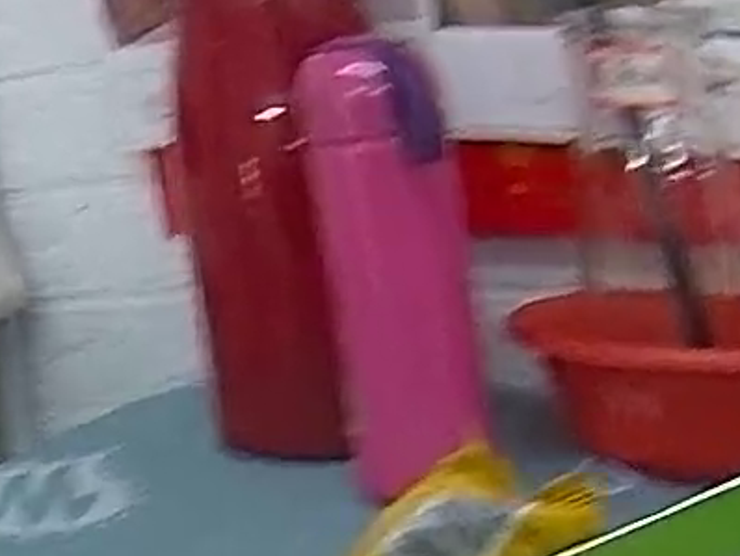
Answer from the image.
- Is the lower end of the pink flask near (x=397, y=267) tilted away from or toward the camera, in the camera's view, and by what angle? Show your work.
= Ends: lower (x=426, y=499); upper (x=354, y=38)
Axis, upper to lower (right, down, forward): (0.12, 0.98, 0.16)
Result: Away by 9 deg.
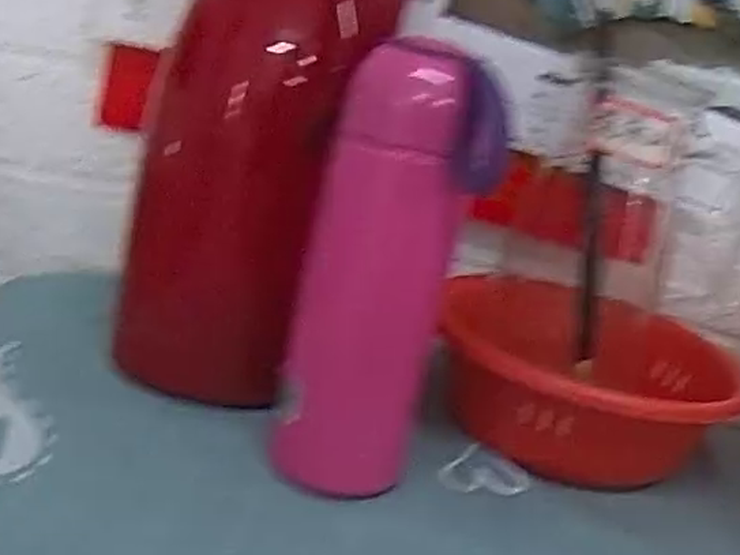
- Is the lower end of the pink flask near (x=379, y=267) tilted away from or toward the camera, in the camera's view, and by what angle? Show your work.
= Ends: lower (x=335, y=499); upper (x=436, y=39)
Axis, upper to lower (right, down, forward): (-0.19, 0.93, 0.30)
Result: Away by 18 deg.
